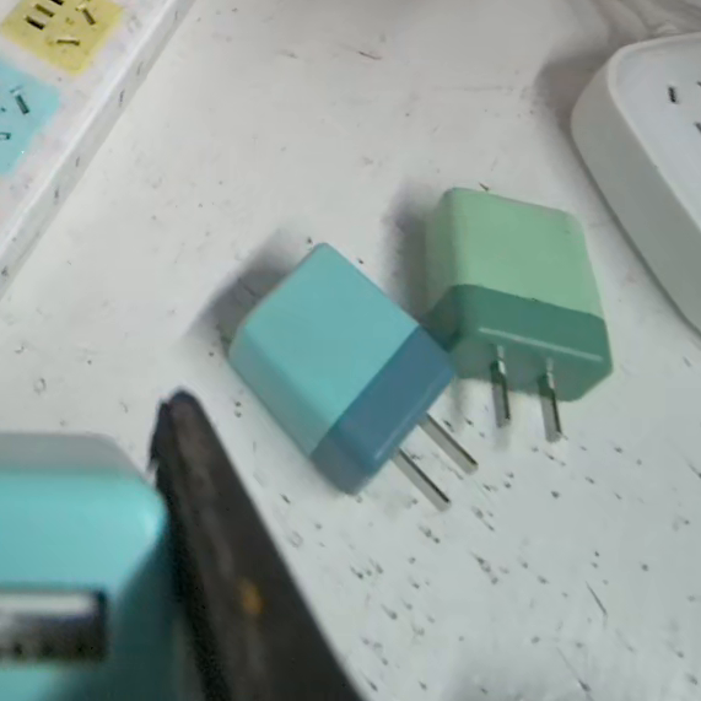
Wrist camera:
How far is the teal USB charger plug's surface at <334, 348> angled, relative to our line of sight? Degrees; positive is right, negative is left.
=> 15
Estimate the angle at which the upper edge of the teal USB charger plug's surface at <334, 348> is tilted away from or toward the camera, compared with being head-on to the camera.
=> away by 24 degrees
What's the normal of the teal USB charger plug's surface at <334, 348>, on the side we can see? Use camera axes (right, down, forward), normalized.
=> (0.25, -0.39, -0.89)
